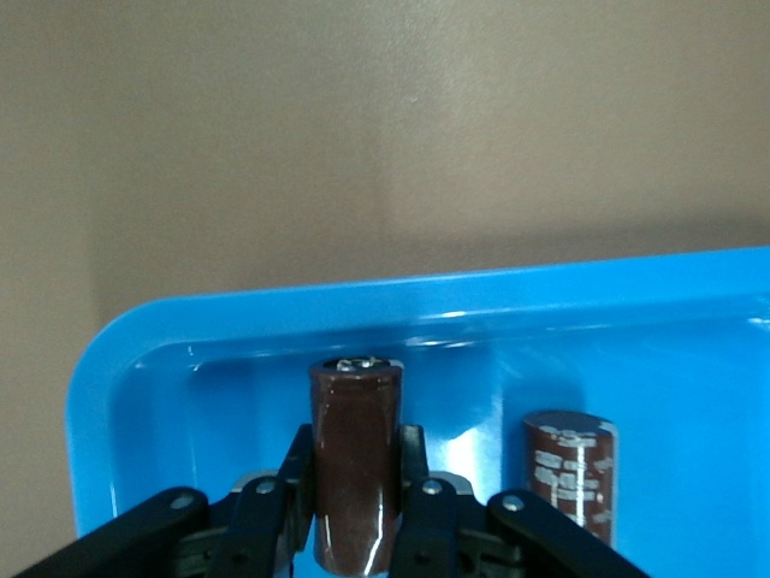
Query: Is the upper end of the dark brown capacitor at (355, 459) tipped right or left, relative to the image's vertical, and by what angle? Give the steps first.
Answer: Ends: upper (350, 357); lower (360, 576)
Result: Left by 3 degrees
